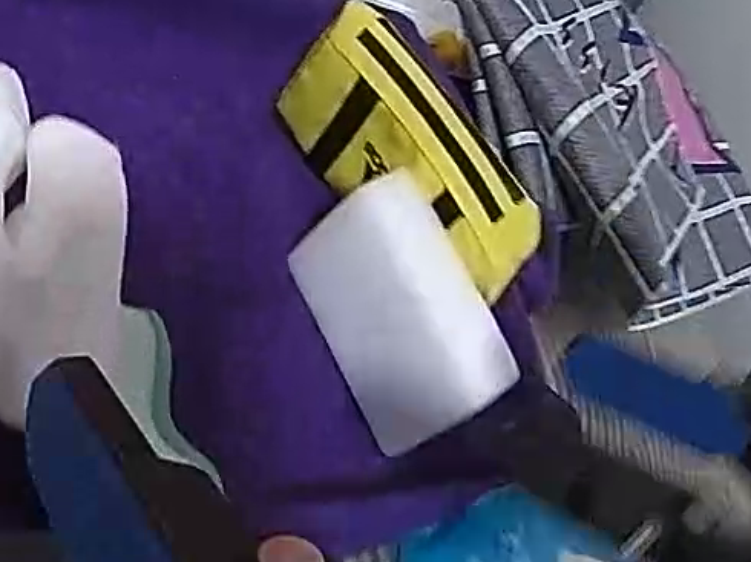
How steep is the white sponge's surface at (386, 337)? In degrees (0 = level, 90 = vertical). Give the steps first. Normal (right, down, forward): x=-0.53, y=0.28, z=-0.80
Up: x=0.69, y=-0.44, z=-0.58
Result: 89 degrees
